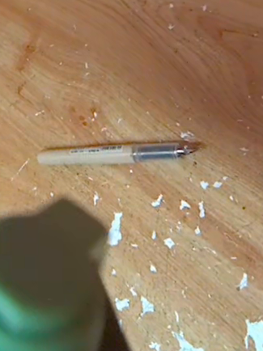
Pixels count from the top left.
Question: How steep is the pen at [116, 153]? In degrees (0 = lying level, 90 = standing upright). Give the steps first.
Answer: Ends: right [199, 148]; left [37, 158]
Axis, left to right (right, down, forward): [0.89, -0.06, -0.45]
Up: [-0.42, -0.31, -0.85]
Result: 2°

